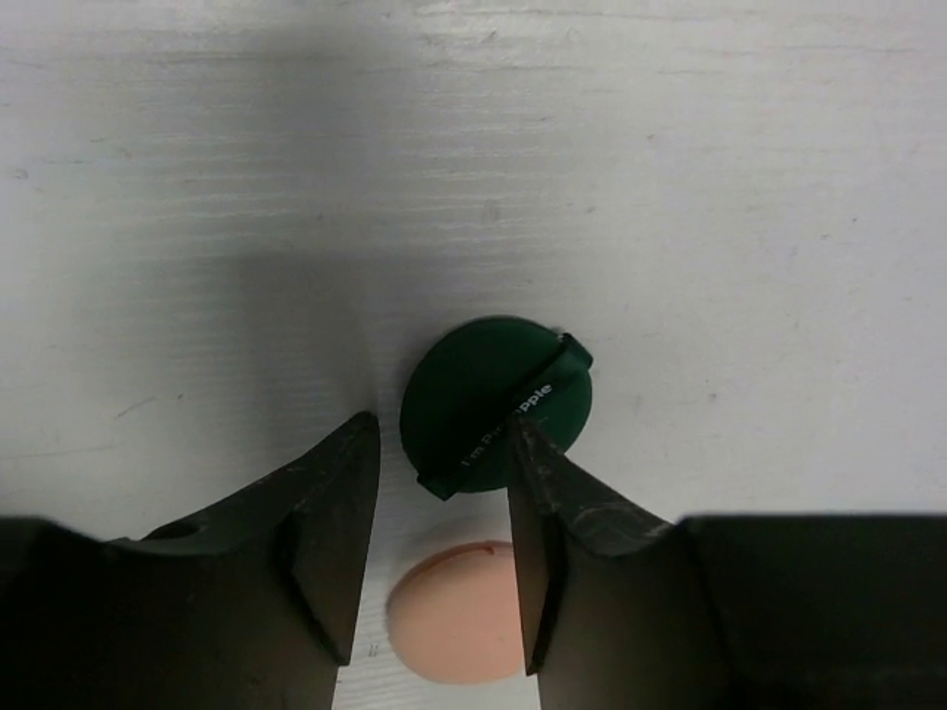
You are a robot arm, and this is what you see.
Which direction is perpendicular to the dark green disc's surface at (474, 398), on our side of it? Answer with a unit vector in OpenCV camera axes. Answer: x=0.13, y=0.39, z=-0.91
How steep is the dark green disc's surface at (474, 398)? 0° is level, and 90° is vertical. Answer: 8 degrees.
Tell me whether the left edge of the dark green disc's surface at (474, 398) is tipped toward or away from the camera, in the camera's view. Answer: Toward.
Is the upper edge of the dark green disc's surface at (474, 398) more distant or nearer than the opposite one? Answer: Nearer.
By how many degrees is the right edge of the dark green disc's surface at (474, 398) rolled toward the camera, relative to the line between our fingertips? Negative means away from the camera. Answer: -7
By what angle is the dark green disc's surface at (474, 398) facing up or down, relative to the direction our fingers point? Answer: 27 degrees up.
